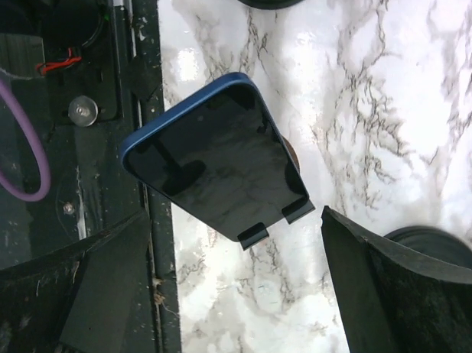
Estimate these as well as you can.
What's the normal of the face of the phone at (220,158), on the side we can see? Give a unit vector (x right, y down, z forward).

(0.38, 0.75, -0.55)

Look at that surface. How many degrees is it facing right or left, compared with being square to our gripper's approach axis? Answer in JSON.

{"direction": "right", "degrees": 23}

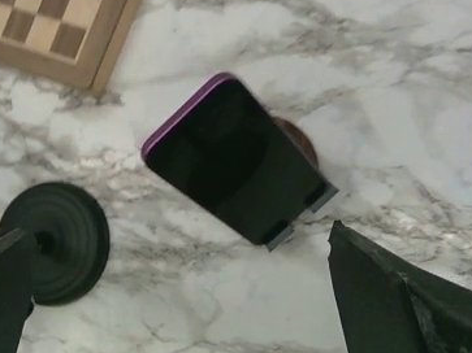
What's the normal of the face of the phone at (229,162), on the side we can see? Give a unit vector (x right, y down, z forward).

(0.48, 0.60, -0.63)

